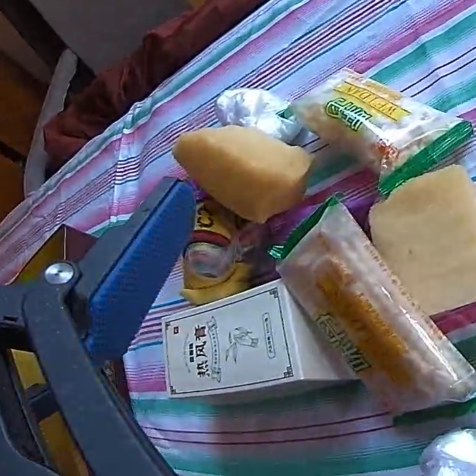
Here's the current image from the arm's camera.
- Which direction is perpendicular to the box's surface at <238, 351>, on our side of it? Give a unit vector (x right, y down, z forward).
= x=-0.70, y=-0.26, z=-0.66
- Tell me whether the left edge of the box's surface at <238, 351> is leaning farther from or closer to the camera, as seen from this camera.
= Farther
